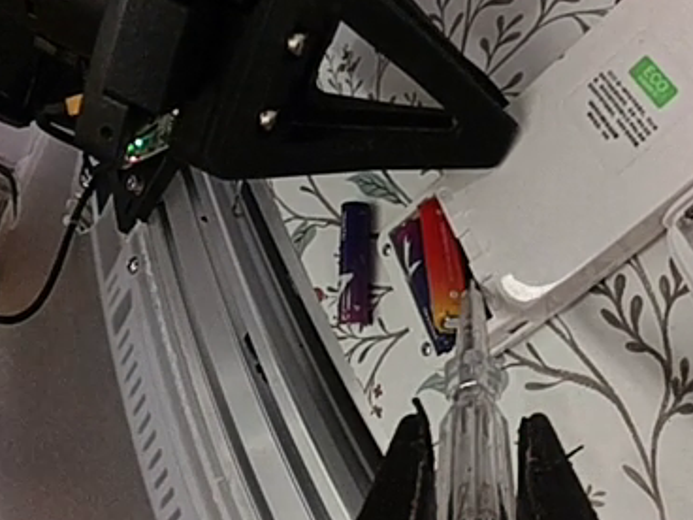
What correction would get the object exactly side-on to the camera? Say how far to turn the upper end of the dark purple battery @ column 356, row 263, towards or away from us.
Turn it towards us by 12 degrees
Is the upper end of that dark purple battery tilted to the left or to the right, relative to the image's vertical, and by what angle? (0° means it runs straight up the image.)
Right by 2 degrees
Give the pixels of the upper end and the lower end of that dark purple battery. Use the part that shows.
column 358, row 202 and column 355, row 324
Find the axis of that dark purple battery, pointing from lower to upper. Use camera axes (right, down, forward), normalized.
(0.04, -0.98, 0.21)
